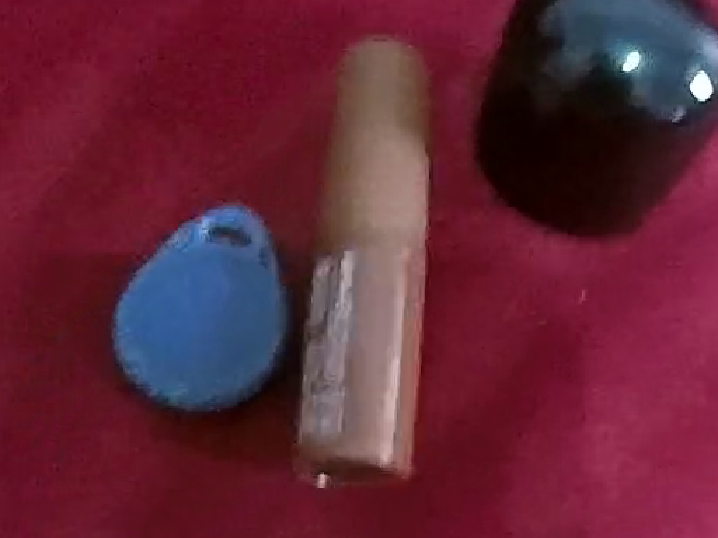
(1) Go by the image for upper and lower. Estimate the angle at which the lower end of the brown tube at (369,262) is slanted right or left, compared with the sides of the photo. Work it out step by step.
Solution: Ends: lower (347,486); upper (387,39)
Result: Left by 5 degrees.
